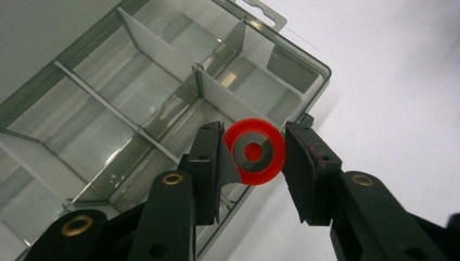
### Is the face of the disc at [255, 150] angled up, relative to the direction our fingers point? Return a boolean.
True

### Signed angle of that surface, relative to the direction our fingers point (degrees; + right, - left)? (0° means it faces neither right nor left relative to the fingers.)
0

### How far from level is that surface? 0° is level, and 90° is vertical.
13°

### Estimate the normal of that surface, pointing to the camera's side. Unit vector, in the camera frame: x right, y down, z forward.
x=0.00, y=-0.05, z=-1.00

